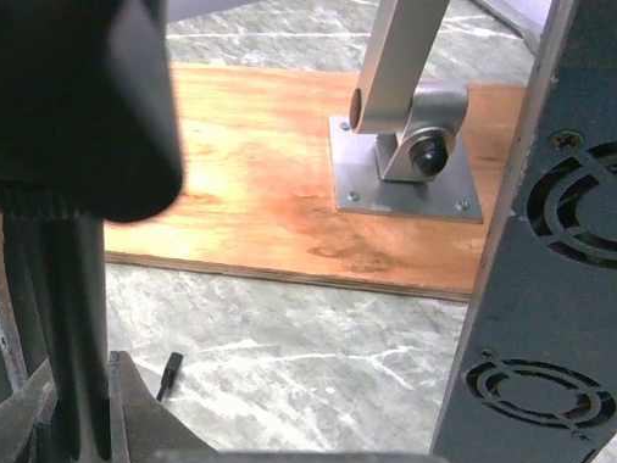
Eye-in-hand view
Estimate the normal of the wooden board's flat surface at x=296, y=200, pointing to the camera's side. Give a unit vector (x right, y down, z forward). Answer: [0.24, -0.62, -0.75]
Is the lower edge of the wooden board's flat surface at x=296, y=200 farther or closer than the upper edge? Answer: closer
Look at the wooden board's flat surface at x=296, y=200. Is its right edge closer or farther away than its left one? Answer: farther away
